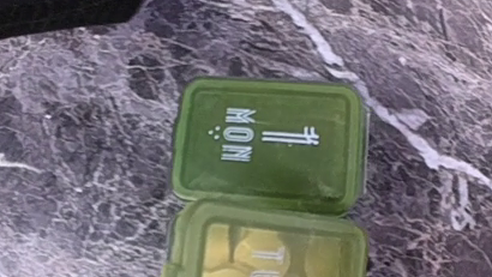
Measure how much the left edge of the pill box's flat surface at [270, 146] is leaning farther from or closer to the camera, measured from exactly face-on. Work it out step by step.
Normal (right, down, forward): x=-0.10, y=-0.24, z=-0.97
Result: Farther by 2 degrees.
